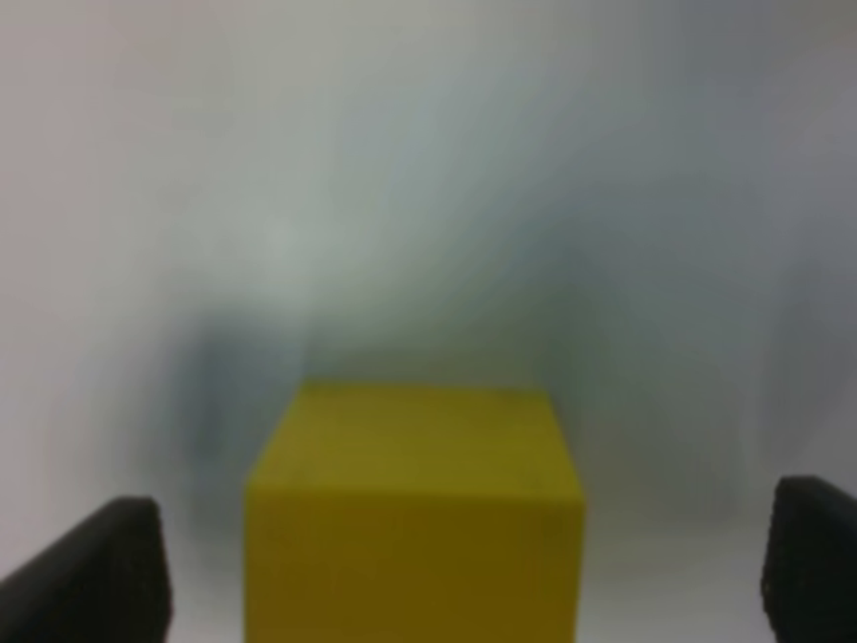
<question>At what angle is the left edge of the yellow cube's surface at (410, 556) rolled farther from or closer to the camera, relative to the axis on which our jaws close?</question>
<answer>0 degrees</answer>
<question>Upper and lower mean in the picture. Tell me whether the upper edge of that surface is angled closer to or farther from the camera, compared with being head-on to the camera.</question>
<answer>closer to the camera</answer>
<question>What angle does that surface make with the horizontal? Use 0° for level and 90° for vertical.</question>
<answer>2 degrees</answer>
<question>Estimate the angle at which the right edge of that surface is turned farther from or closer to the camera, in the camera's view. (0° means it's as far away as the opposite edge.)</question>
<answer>0 degrees</answer>
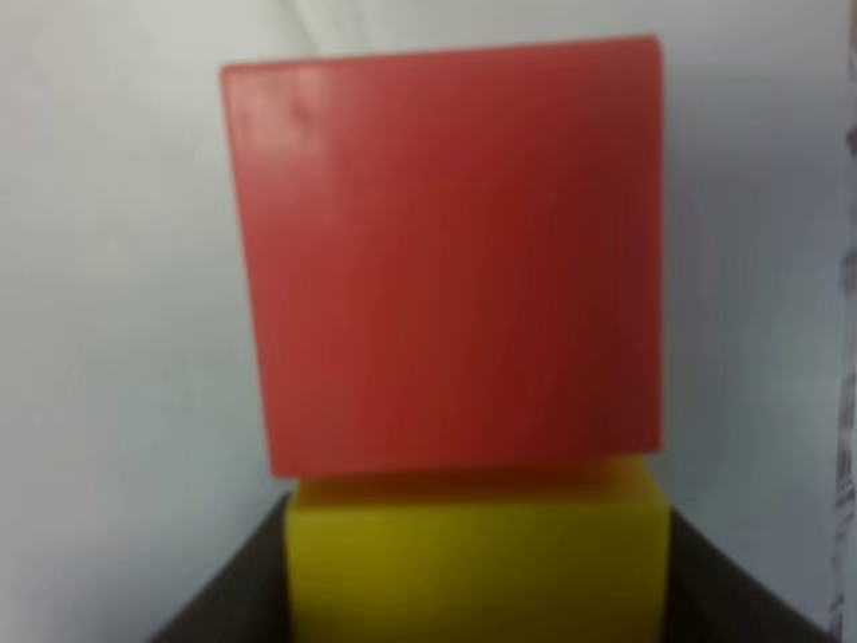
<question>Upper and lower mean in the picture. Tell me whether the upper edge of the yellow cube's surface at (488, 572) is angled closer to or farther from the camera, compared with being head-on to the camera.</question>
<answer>closer to the camera</answer>
